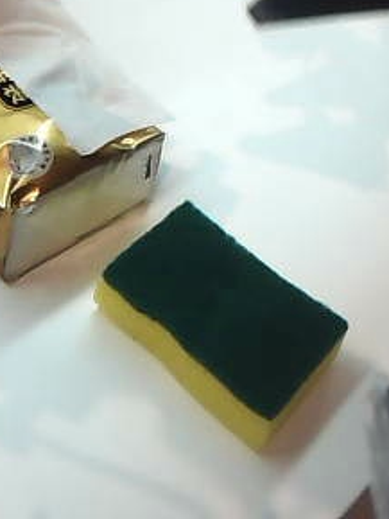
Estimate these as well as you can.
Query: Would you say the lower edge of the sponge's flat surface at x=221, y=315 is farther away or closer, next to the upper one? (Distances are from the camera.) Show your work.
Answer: Normal (right, down, forward): (0.19, -0.59, -0.79)
Result: Closer.
